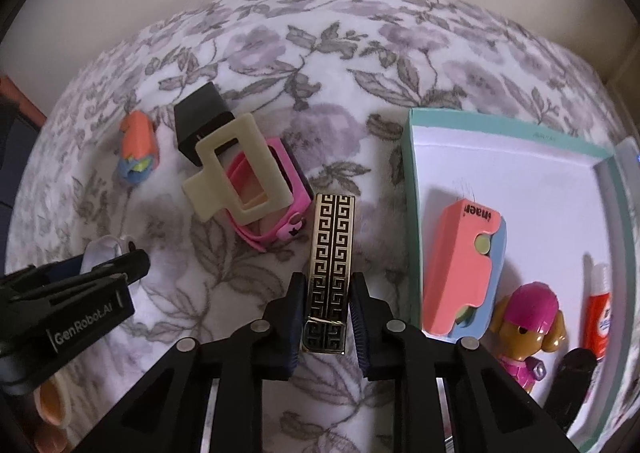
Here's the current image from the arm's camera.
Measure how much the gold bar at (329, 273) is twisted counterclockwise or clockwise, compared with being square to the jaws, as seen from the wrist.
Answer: clockwise by 6°
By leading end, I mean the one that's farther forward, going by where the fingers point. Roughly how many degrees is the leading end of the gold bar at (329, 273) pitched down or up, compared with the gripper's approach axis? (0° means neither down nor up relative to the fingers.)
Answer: up by 55°
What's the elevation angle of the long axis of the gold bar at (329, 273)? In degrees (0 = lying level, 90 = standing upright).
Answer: 4°
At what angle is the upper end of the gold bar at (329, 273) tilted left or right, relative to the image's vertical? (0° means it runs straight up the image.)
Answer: right by 5°
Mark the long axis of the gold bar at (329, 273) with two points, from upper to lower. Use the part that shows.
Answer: (335, 194) and (322, 352)
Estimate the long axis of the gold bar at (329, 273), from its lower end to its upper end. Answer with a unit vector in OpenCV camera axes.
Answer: (0.09, -0.95, 0.30)
